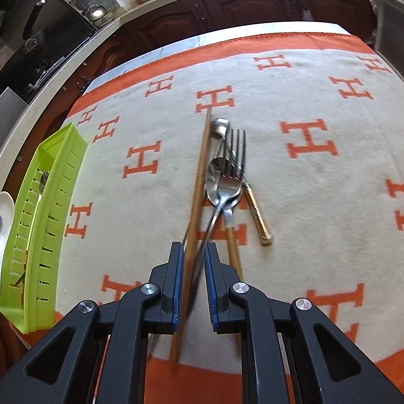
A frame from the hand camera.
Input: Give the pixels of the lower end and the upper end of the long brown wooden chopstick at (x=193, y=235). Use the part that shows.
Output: (x=175, y=362) and (x=209, y=106)
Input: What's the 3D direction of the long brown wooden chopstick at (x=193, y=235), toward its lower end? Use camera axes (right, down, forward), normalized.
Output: x=-0.11, y=0.92, z=-0.37
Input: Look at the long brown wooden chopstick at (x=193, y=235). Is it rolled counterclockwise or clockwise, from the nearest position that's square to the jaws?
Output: Clockwise.
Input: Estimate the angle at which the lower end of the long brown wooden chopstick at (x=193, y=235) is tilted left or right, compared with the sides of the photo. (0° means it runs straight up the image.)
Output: 8° left.
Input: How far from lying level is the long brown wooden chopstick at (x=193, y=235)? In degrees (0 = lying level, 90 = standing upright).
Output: 1°.
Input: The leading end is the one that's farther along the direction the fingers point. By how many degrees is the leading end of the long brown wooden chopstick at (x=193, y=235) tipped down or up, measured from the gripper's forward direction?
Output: 53° up.
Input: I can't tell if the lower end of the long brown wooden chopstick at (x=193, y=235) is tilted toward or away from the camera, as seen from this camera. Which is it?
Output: Toward the camera.
